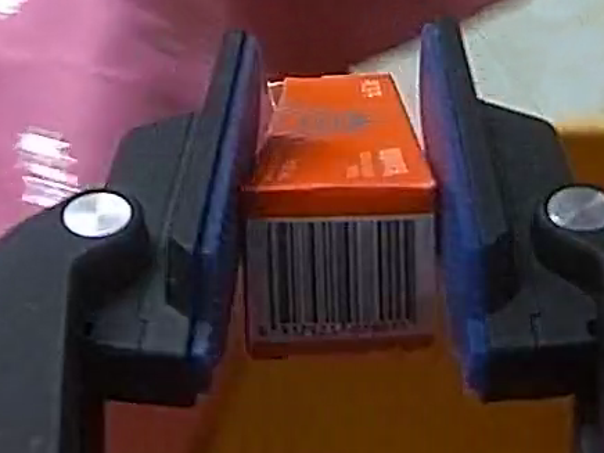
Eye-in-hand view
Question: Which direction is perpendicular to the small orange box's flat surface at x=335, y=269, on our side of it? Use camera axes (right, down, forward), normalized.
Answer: [0.12, 0.22, -0.97]

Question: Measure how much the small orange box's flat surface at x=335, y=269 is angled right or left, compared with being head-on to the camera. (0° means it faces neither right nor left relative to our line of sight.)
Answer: right by 9 deg

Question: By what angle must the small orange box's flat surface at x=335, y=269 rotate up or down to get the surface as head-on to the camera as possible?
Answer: turn it up by 16 deg

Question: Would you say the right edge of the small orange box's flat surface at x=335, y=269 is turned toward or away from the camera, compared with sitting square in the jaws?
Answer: away

